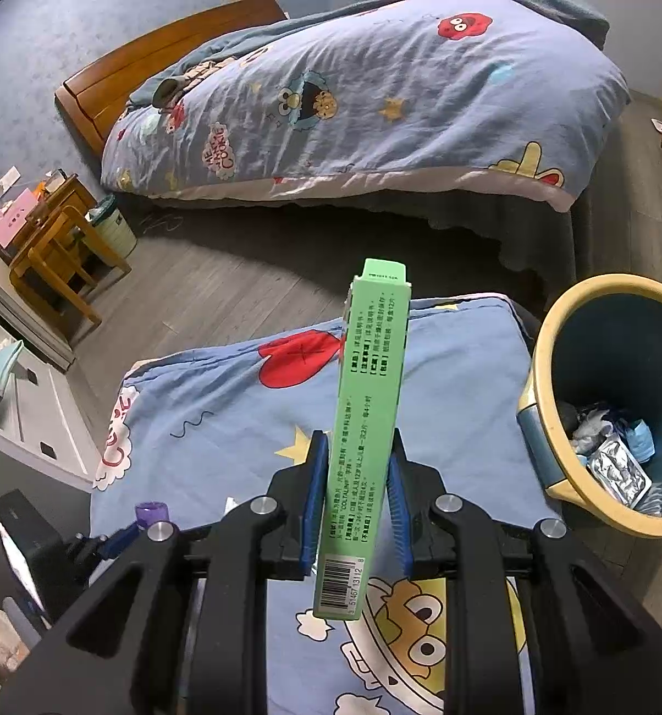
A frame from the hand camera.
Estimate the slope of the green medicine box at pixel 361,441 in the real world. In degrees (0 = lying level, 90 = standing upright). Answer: 28°
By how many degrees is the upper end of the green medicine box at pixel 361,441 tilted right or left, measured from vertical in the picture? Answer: 8° right
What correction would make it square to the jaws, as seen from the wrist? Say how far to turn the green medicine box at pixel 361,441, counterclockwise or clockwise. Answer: turn it 8° counterclockwise
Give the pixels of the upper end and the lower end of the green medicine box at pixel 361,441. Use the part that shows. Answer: 385,260 and 334,619
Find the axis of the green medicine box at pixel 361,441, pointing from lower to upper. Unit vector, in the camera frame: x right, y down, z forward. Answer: x=0.13, y=-0.99, z=-0.01
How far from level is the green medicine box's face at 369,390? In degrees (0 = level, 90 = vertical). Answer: 34°
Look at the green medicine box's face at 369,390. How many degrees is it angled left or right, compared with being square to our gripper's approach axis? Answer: 1° right
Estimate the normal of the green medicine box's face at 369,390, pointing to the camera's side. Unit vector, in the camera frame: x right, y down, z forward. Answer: x=-0.05, y=-0.02, z=-1.00
